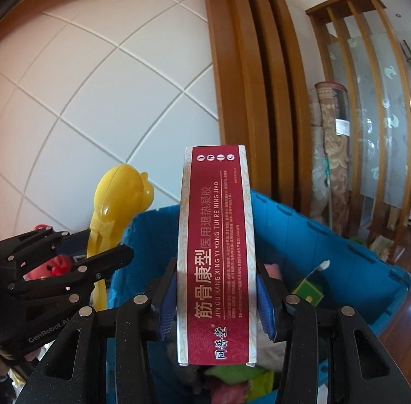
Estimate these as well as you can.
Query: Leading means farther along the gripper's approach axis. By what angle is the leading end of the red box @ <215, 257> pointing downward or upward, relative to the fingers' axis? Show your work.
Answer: Ends: upper <213, 145>; lower <216, 367>
Axis, lower to upper (right, down, forward): (0.01, -0.89, 0.46)
Fingers: (0.05, -0.20, 0.98)
Result: 51° upward.
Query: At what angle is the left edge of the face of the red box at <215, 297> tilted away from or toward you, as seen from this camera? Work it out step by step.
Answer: Normal (right, down, forward): (-0.07, -0.48, -0.88)
Result: 1° away from me.
